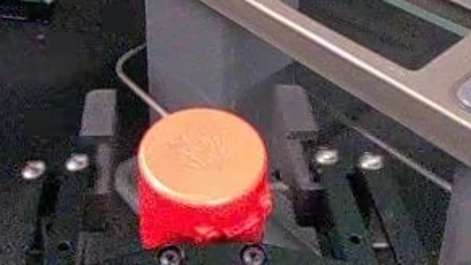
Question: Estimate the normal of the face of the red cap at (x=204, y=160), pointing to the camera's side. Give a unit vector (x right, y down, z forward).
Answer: [0.03, -0.77, -0.64]

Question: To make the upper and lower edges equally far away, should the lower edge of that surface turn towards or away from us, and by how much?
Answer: turn it 48° away from us

